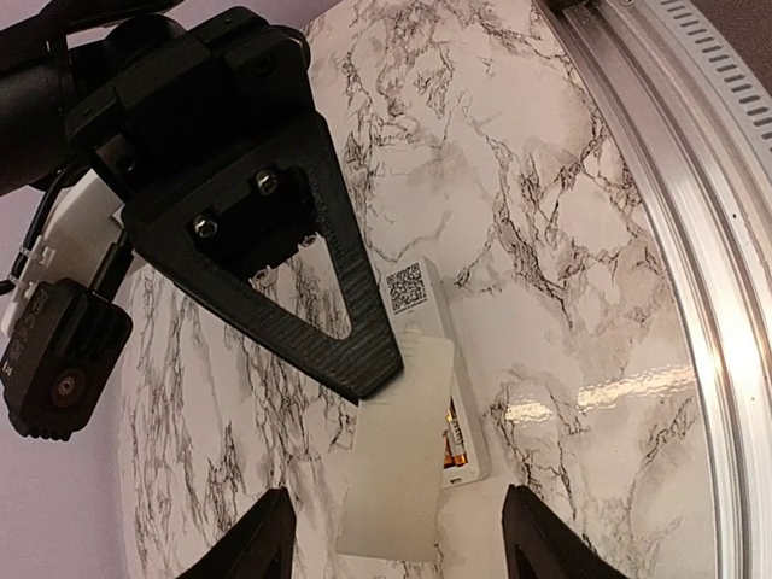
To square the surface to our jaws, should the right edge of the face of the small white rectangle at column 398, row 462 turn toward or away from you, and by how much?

0 degrees

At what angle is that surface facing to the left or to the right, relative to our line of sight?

0 degrees

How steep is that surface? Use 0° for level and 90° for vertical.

32 degrees

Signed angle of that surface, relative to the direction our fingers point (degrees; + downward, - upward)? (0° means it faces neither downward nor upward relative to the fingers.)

-41

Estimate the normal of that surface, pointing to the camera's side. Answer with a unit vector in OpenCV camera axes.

[-0.03, -0.32, -0.95]

